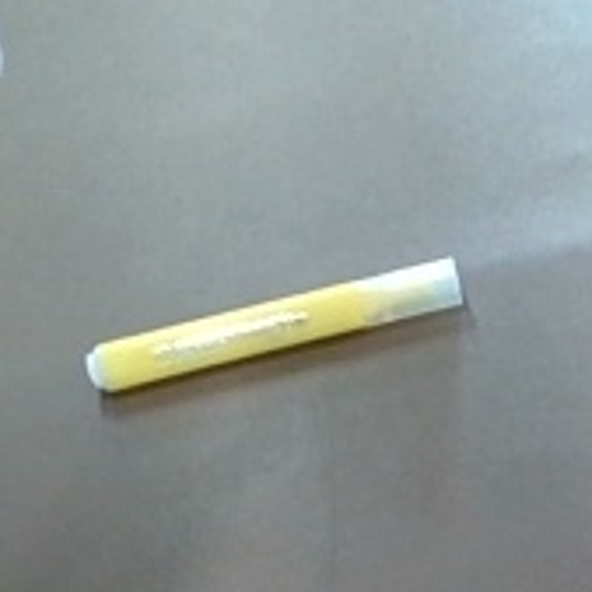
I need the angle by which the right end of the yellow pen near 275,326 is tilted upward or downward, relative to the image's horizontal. 14 degrees upward
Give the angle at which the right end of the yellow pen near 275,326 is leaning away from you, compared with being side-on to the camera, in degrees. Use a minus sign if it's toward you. -3
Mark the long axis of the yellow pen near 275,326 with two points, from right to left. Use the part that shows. 459,281 and 89,373
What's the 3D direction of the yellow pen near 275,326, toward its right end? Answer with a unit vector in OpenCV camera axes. [0.97, -0.24, -0.03]
